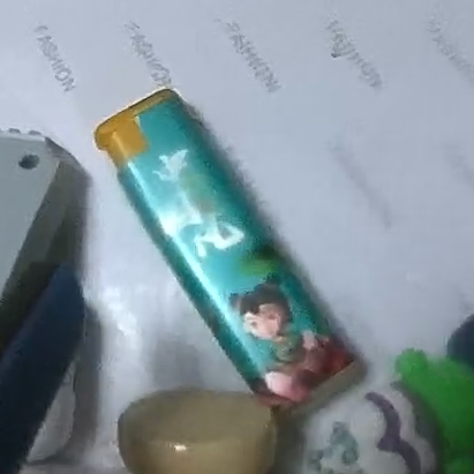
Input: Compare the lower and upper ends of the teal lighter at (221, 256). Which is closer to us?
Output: The lower end.
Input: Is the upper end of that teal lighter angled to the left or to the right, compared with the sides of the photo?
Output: To the left.
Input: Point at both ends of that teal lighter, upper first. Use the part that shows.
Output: (130, 104) and (319, 404)
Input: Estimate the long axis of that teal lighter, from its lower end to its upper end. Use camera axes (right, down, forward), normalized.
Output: [-0.52, -0.82, 0.24]
